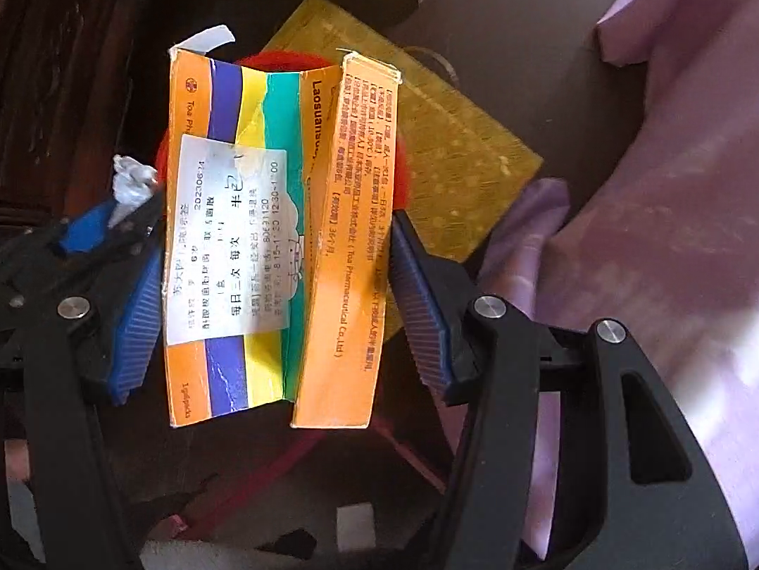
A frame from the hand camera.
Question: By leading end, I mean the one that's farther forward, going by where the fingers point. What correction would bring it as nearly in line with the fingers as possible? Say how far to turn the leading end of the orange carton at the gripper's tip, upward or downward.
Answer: Turn it downward by 58°

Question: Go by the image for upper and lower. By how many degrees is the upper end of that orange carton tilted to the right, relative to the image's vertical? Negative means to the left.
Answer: 5

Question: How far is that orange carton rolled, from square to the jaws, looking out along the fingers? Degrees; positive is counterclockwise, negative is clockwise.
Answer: -7

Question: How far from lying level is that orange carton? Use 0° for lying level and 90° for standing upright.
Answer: 4°

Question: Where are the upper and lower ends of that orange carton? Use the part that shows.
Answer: column 364, row 53 and column 328, row 430

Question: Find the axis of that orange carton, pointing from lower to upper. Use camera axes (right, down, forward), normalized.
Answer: [0.08, -0.99, -0.08]

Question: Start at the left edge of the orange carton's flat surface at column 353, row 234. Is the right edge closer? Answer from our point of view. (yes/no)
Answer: No

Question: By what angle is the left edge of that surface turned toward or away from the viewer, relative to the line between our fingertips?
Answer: Toward the viewer by 24°

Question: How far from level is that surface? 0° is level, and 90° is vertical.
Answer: 48°

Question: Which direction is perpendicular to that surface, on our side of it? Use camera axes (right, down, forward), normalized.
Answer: [0.61, 0.11, -0.79]

